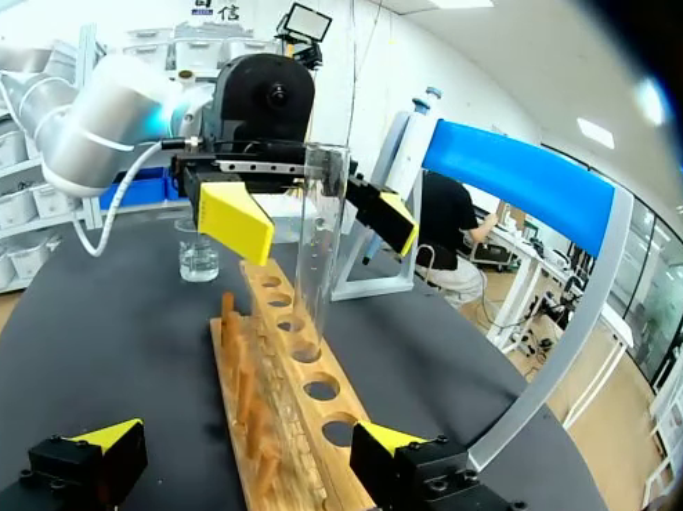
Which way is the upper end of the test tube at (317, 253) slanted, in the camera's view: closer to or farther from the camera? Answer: Closer
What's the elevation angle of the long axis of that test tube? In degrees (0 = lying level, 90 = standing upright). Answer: 87 degrees
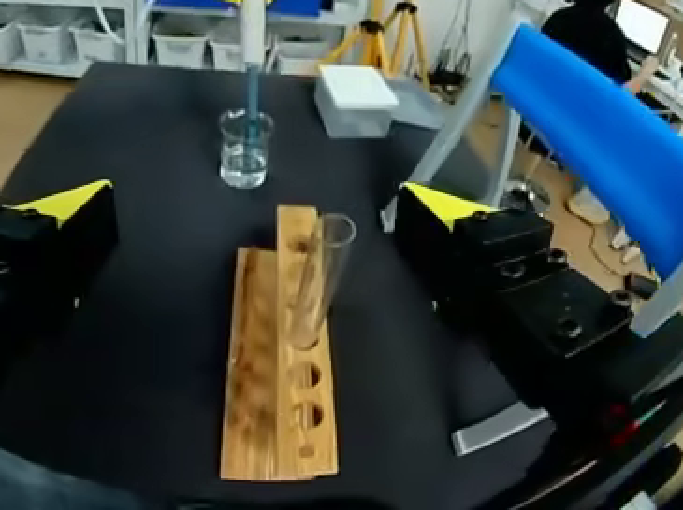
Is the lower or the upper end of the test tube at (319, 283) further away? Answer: Lower
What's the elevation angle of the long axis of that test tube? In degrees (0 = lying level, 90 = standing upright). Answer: 85 degrees
